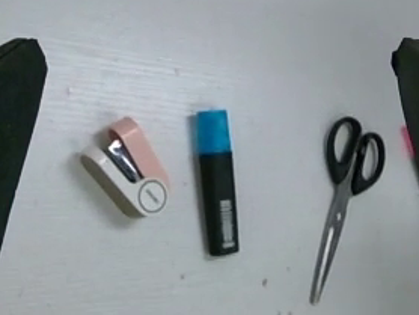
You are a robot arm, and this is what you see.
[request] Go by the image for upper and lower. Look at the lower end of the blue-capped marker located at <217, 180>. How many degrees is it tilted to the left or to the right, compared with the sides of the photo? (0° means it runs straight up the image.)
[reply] To the right by 6 deg
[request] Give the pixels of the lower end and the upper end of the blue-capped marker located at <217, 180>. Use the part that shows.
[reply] <225, 255> and <210, 110>
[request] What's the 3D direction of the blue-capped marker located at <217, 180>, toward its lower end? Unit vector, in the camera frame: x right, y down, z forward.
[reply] x=0.11, y=0.99, z=-0.01
